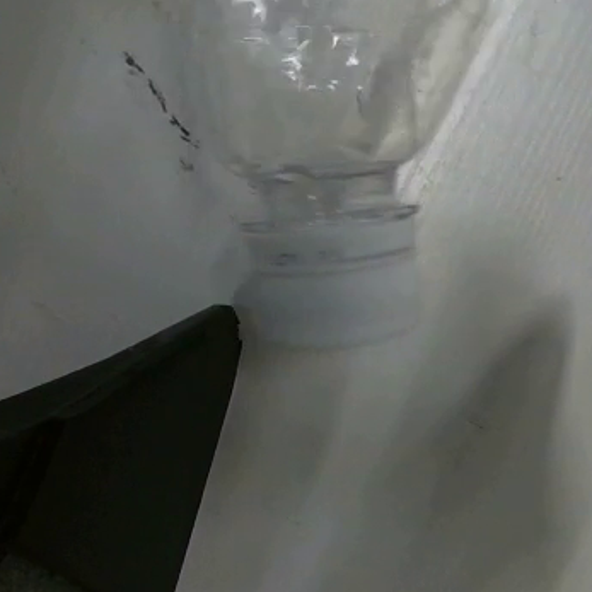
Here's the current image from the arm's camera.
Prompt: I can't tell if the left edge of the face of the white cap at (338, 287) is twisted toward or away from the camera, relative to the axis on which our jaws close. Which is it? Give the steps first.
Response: Normal (right, down, forward): [-0.02, 0.21, -0.98]
Line between the fingertips: [0.98, 0.01, -0.22]
Result: toward

